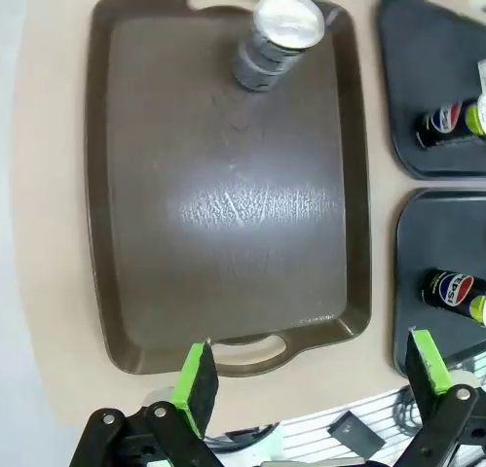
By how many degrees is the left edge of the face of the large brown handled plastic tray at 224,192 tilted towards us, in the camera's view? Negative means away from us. 9
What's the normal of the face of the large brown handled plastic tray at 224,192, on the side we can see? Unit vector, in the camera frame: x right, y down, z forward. x=0.21, y=0.09, z=-0.97
